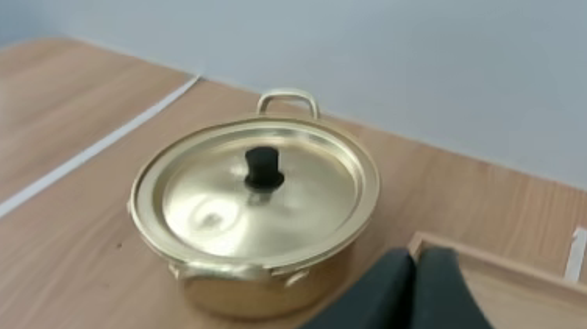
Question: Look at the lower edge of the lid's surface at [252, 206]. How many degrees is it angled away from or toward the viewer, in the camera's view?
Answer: 47° toward the viewer

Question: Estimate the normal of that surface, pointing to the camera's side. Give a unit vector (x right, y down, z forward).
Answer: x=-0.03, y=-0.77, z=-0.63

